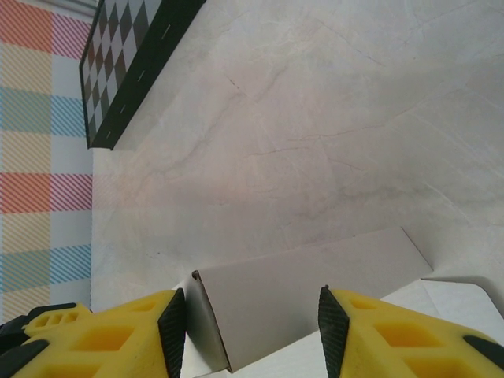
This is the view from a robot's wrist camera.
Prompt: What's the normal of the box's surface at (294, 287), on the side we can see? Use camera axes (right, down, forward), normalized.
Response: [0.49, -0.61, -0.62]

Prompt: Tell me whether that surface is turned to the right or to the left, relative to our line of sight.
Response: right

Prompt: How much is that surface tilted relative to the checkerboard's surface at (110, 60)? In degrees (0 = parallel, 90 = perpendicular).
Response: 89 degrees

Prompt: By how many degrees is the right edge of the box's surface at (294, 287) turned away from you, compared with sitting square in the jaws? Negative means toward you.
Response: 30

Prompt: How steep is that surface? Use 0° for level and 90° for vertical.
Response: 89 degrees

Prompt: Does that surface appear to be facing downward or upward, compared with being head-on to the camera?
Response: up

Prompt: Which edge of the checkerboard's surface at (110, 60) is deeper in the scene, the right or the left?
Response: left

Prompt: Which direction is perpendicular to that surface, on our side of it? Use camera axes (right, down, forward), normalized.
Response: [-0.76, 0.01, -0.65]

